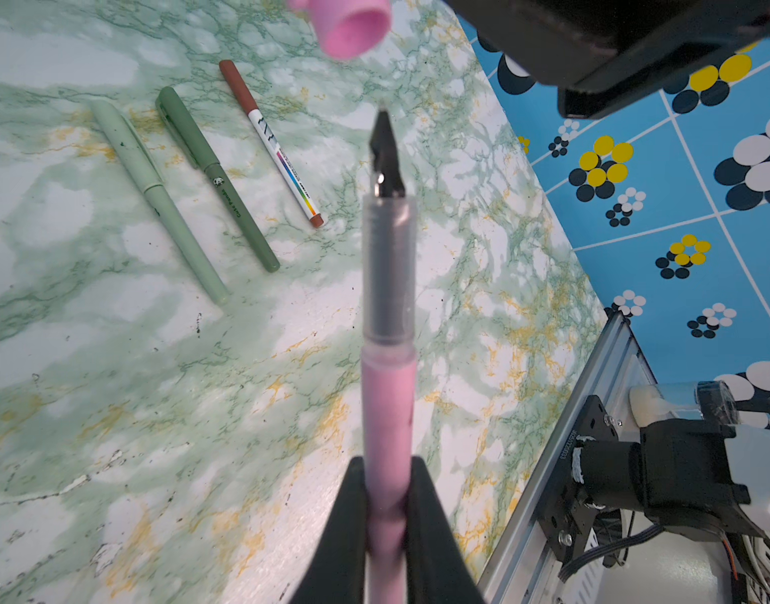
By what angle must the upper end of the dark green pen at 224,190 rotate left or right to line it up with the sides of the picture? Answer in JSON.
{"turn": "right", "degrees": 33}
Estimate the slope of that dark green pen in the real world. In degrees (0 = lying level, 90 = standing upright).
1°.
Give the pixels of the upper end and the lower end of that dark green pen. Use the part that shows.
159,89 and 276,270
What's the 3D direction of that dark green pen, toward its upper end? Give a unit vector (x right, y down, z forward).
[-0.55, -0.82, -0.16]
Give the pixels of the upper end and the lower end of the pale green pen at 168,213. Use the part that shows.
99,99 and 223,303
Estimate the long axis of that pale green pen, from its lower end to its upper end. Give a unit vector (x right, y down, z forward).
[-0.51, -0.85, -0.15]
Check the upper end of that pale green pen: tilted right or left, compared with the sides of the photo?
Left.
